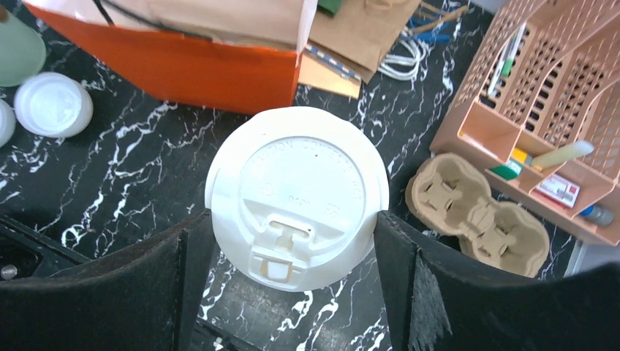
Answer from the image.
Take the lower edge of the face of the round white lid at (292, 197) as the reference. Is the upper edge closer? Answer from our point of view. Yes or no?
yes
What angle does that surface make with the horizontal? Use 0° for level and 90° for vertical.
21°
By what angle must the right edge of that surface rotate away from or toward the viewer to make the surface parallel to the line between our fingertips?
0°
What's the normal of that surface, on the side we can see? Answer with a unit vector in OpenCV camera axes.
(0.02, 0.21, -0.98)
